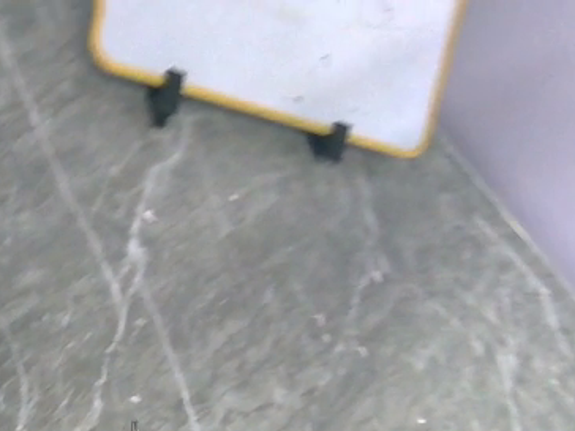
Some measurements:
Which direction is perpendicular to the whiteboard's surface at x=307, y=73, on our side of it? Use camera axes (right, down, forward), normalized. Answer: (0.46, -0.02, -0.89)
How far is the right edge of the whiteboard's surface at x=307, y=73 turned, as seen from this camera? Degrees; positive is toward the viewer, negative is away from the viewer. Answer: -29
